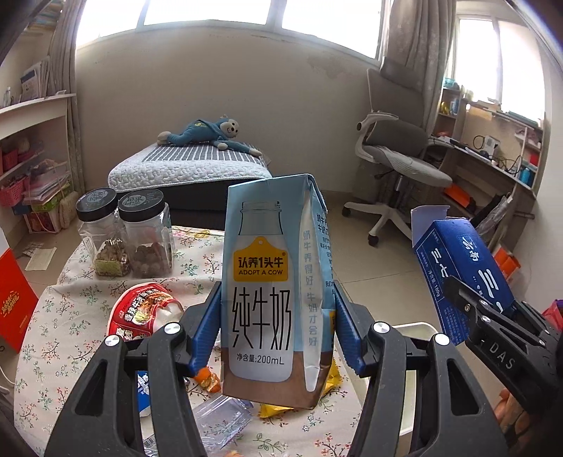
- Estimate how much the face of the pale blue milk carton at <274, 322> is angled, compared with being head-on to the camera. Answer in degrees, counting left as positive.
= 11
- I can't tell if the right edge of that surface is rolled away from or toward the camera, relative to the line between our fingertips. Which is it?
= Toward
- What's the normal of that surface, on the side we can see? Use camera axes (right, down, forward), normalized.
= [-0.17, -0.30, -0.94]
